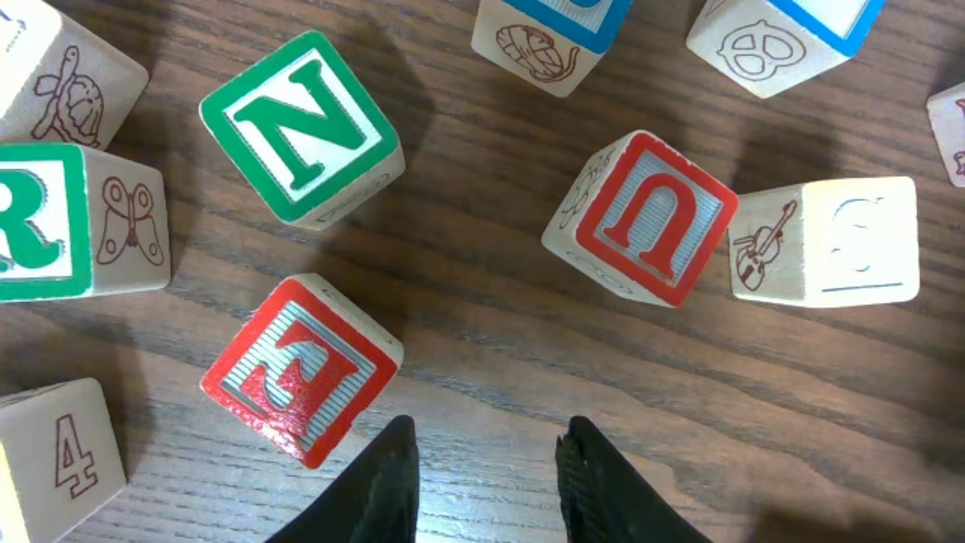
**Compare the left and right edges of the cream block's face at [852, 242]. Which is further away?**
The right edge

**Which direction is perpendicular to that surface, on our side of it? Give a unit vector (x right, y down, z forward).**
x=0.10, y=0.03, z=-0.99

